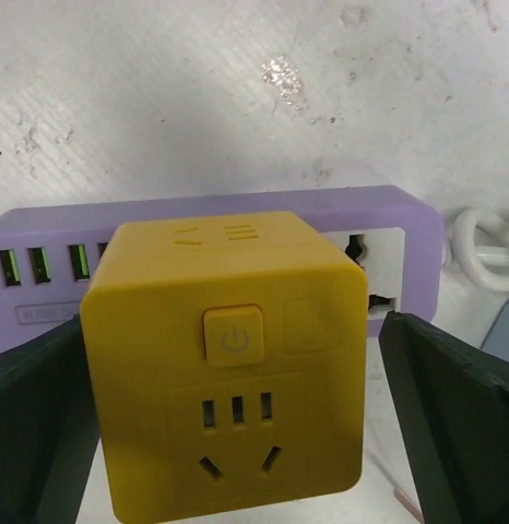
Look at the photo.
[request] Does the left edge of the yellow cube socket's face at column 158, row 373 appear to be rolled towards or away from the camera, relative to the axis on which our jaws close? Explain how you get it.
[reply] Normal (right, down, forward): x=0.15, y=0.21, z=-0.97
Line between the fingertips: x=1.00, y=0.00, z=-0.01
Result: Towards.
